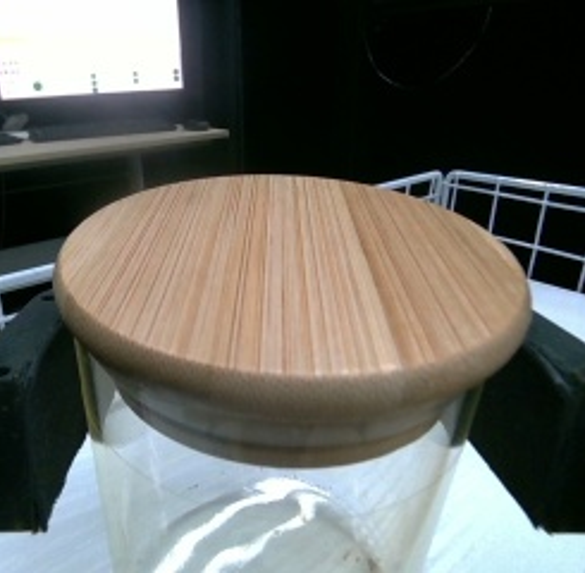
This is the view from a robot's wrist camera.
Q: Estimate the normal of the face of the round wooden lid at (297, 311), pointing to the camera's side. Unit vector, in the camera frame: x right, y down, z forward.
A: x=0.08, y=-0.83, z=-0.56
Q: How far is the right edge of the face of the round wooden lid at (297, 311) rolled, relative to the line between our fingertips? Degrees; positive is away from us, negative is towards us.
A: 0
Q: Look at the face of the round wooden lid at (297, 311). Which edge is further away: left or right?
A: the right edge
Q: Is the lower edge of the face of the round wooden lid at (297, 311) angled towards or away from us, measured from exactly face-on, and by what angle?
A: 53° towards us
